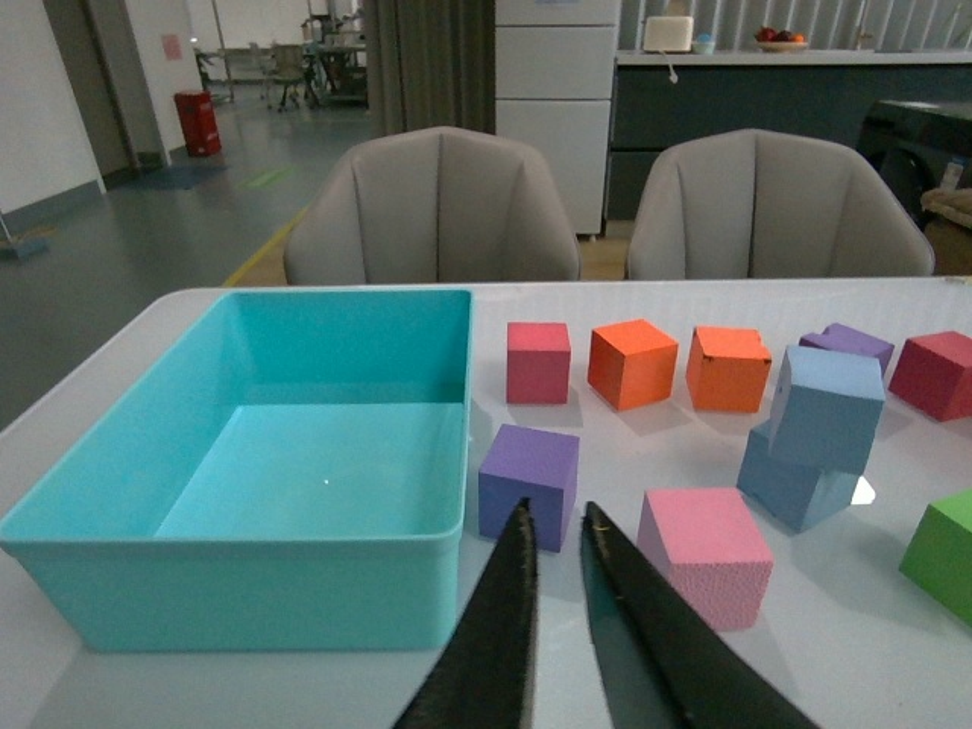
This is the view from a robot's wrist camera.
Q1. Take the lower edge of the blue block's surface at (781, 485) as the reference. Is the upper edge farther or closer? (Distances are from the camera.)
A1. Closer.

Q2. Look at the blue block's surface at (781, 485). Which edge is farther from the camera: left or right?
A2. The left edge.

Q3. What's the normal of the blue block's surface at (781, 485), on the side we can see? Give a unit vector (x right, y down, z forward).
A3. x=-0.89, y=0.24, z=-0.38

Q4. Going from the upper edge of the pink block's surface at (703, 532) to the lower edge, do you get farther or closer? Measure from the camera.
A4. Closer.

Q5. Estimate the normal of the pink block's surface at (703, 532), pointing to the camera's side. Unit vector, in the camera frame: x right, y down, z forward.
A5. x=-0.01, y=-0.87, z=-0.49

